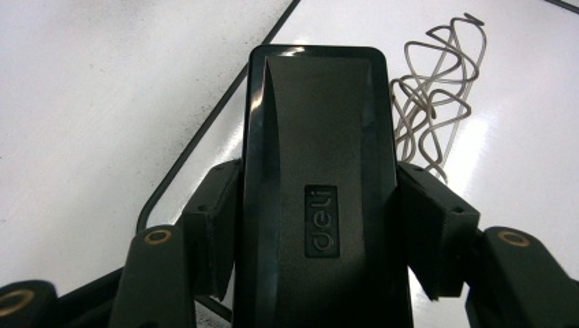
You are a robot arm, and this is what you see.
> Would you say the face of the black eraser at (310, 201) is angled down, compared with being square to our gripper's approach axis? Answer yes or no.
No.
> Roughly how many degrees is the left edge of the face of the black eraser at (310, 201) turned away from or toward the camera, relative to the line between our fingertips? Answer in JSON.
{"direction": "toward", "degrees": 3}
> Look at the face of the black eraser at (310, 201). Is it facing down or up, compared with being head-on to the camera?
Up.
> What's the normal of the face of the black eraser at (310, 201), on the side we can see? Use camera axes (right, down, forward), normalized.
x=0.05, y=-0.30, z=-0.95
